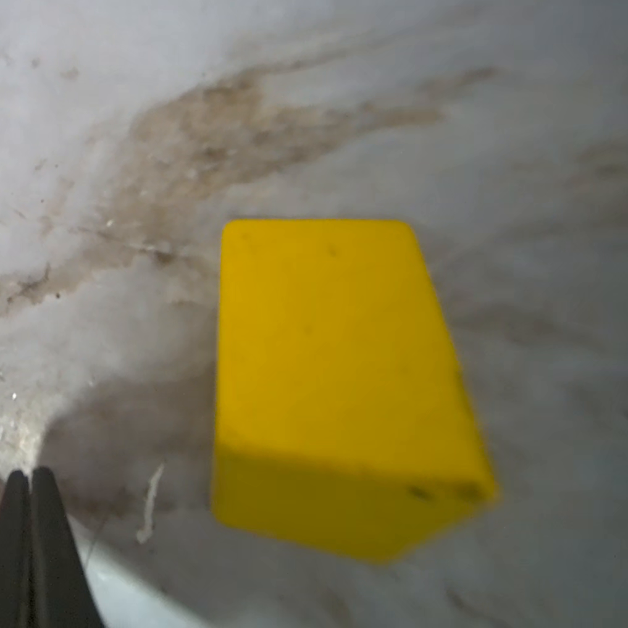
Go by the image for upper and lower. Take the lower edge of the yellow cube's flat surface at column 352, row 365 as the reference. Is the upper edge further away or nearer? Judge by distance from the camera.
Further away.

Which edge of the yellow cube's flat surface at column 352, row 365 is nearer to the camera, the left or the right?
Left.

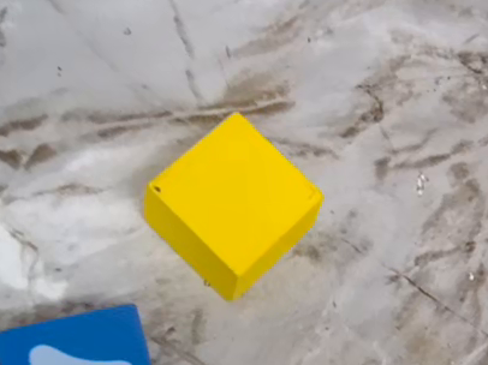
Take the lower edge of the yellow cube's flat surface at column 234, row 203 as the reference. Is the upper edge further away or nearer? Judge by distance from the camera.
Further away.

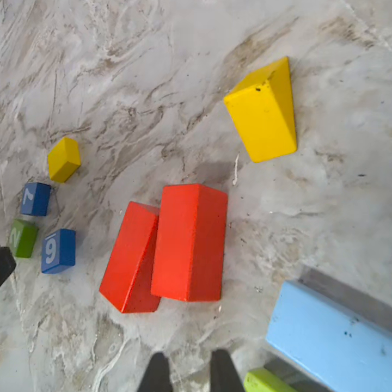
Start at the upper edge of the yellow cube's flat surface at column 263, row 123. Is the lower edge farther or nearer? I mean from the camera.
Farther.

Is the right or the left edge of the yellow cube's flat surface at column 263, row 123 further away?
Left.

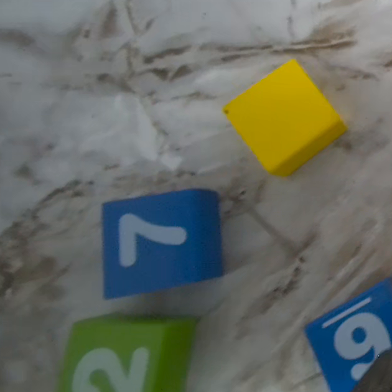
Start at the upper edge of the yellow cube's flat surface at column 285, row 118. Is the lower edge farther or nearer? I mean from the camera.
Nearer.

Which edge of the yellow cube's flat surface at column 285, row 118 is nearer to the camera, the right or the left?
Right.

